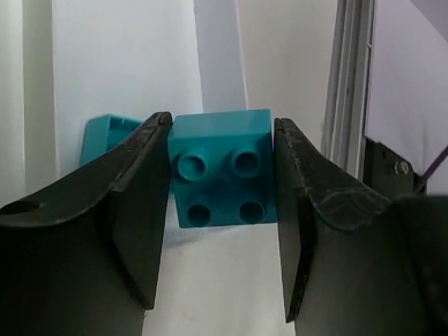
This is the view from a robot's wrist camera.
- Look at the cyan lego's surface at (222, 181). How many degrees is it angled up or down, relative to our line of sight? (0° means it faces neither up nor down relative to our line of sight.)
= Down by 30°
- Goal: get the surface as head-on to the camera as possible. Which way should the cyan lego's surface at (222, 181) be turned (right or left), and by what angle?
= Turn it right by 5°
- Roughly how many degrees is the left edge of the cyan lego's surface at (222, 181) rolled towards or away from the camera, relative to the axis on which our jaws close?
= Away from the camera by 2°
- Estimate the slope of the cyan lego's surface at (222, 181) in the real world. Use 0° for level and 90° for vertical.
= 55°
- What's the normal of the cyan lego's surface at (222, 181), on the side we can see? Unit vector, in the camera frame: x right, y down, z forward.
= x=-0.08, y=0.48, z=-0.88
